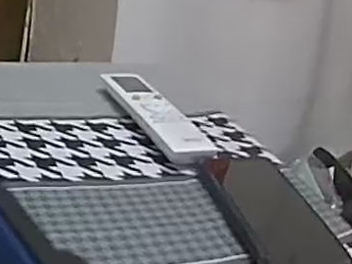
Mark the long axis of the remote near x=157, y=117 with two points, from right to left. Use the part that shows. x=207, y=167 and x=105, y=69
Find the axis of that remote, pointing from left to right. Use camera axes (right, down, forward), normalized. [0.49, 0.42, -0.76]
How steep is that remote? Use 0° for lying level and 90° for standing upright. 0°
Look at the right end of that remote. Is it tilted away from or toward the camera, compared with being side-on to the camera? Toward
